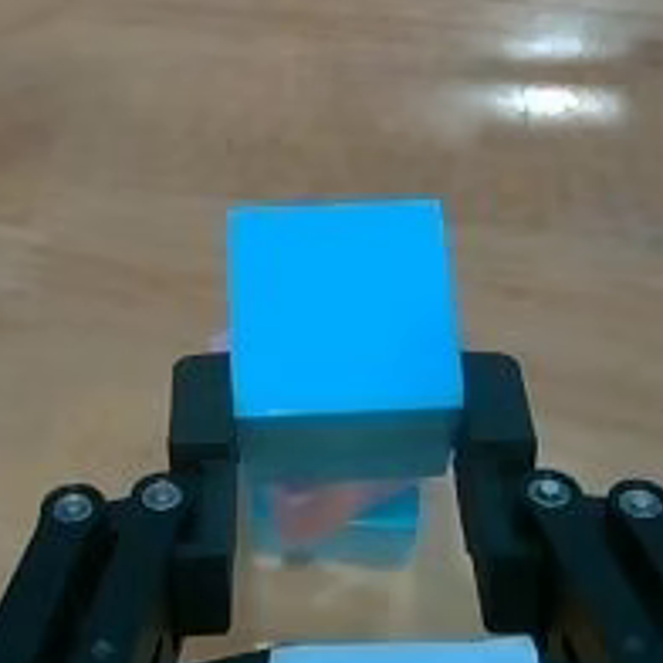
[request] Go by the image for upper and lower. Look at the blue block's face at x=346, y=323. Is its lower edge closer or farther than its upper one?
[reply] Closer
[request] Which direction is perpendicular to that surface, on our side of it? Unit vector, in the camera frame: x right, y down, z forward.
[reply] x=-0.02, y=-0.47, z=-0.88
